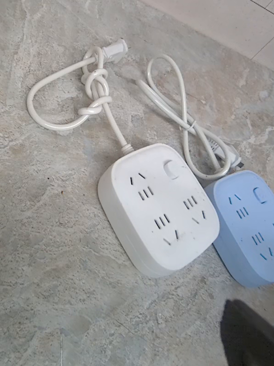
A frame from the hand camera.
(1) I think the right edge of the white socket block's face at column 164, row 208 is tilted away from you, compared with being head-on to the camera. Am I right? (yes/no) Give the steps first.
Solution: Normal (right, down, forward): x=0.54, y=-0.41, z=-0.73
Result: Yes.
